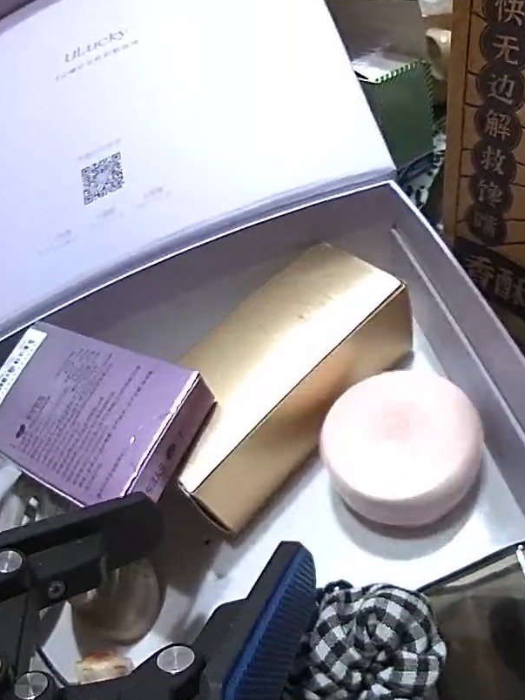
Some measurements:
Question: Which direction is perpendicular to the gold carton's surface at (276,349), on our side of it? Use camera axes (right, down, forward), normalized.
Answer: (-0.30, -0.61, -0.73)

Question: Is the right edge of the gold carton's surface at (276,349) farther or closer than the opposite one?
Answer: Closer

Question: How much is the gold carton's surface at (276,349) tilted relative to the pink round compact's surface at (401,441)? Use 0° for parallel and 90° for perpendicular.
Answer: 3°

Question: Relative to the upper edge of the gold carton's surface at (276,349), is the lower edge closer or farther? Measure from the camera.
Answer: Closer

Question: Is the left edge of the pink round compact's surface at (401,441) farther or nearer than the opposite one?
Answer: Farther

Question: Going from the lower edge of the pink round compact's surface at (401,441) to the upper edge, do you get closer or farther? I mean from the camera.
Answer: Farther

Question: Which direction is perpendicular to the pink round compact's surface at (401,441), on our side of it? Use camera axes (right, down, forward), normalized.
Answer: (-0.35, -0.59, -0.73)

